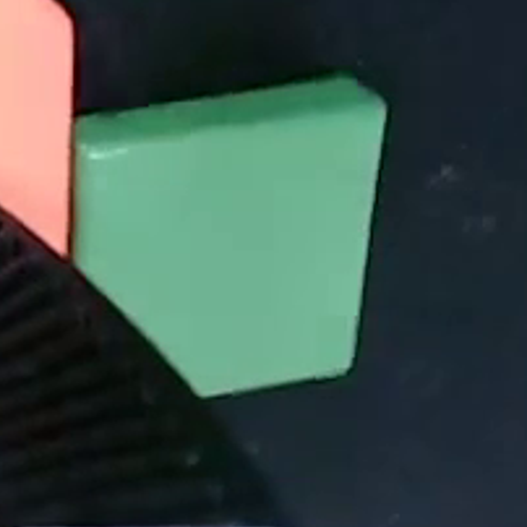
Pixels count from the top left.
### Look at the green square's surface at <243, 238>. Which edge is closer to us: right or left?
left

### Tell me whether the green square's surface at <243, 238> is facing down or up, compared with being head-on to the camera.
down

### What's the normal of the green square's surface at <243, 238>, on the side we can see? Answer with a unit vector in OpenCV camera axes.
[0.45, 0.48, -0.75]

